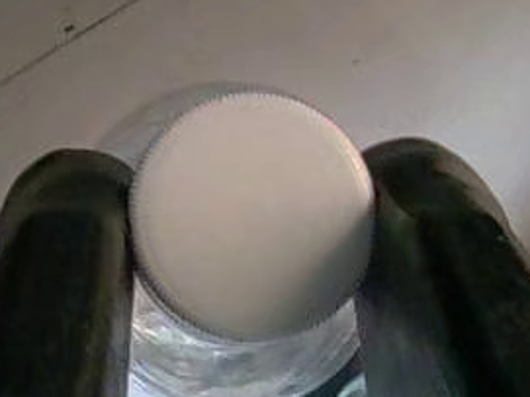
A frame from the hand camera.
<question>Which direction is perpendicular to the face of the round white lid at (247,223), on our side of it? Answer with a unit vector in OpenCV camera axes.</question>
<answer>[0.11, -0.08, -0.99]</answer>
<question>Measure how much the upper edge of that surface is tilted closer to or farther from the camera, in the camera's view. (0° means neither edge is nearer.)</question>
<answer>Farther by 3°.</answer>
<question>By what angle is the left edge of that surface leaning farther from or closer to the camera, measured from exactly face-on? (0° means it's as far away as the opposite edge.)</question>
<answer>Closer by 5°.</answer>
